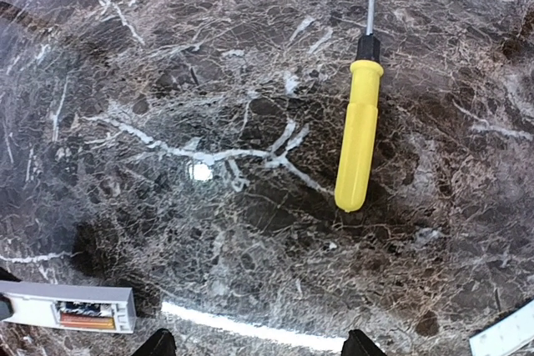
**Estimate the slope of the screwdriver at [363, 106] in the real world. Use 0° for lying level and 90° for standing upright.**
2°.

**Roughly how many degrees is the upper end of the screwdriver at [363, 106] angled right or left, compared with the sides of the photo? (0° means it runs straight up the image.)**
7° right.

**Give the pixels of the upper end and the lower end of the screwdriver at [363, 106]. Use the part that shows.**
[371, 0] and [346, 211]

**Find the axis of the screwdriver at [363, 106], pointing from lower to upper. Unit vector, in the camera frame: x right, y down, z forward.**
[0.19, -0.98, 0.05]

